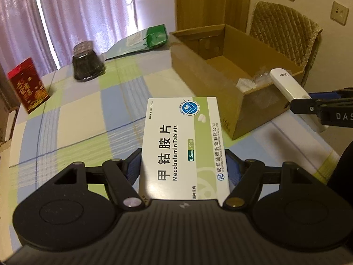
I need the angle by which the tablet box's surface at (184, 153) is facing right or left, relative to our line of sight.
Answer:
0 degrees.
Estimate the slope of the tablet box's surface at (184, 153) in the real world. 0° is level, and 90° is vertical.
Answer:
9 degrees.
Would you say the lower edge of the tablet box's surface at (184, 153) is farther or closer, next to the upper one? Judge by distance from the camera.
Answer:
Closer.
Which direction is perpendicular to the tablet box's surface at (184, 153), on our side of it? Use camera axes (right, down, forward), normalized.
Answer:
(-0.04, -0.49, -0.87)
